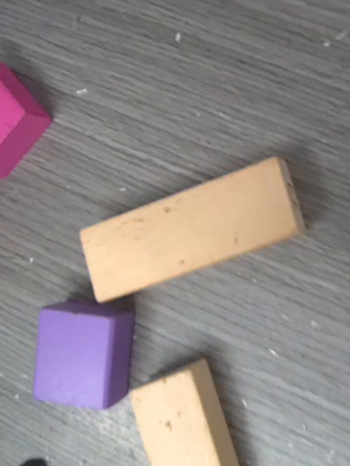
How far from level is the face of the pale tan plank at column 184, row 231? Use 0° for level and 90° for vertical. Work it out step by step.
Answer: Normal (right, down, forward): [-0.43, 0.04, -0.90]
Up: [-0.43, 0.03, -0.90]
Result: 1°
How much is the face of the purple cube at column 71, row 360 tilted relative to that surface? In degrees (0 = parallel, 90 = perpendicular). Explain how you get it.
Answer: Normal (right, down, forward): [-0.38, 0.03, -0.92]
Other normal: [-0.43, 0.04, -0.90]
Result: 3°
